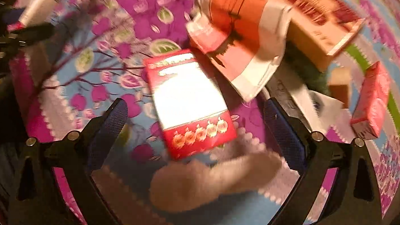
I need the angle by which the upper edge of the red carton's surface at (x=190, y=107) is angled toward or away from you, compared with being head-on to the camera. 10 degrees away
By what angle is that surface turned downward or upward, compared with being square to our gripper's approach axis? 44 degrees up
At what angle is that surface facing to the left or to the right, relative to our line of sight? 2 degrees right
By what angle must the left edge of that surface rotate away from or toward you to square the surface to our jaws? turn it 4 degrees away from me
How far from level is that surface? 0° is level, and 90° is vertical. 2 degrees
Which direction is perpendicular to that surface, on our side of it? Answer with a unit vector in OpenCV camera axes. [0.09, -0.15, -0.99]
